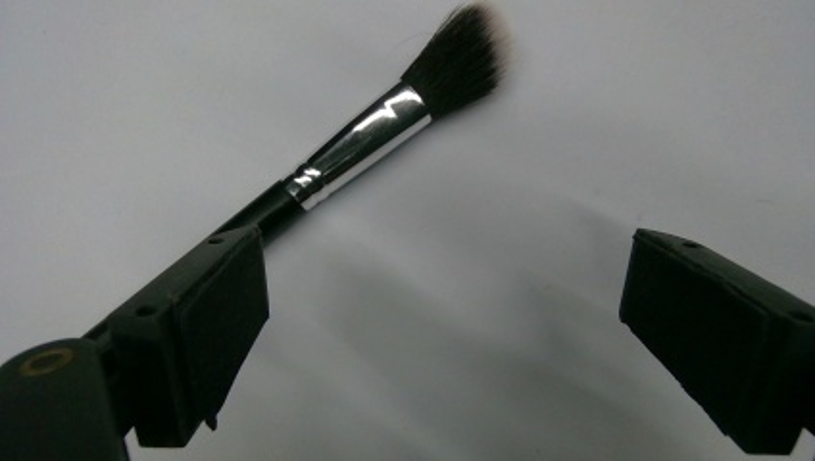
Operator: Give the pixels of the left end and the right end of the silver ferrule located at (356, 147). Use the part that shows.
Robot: (293, 197) and (420, 97)
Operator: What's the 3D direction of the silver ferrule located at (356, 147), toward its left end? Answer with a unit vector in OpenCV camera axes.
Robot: [-0.77, 0.63, -0.07]
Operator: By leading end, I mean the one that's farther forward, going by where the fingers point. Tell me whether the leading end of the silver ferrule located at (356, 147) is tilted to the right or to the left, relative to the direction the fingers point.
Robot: right
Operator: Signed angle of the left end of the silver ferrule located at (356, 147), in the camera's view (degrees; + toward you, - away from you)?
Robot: 6
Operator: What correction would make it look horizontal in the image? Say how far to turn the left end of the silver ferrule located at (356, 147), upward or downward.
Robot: turn it 38° up
